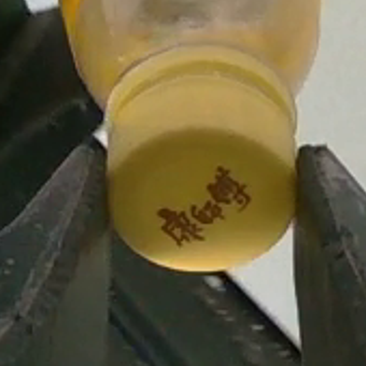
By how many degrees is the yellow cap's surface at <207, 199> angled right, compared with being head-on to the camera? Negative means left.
0
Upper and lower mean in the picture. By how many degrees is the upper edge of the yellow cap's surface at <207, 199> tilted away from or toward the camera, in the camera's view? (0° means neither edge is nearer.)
toward by 36 degrees
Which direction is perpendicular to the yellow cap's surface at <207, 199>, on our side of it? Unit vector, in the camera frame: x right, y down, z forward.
x=-0.02, y=0.58, z=-0.82
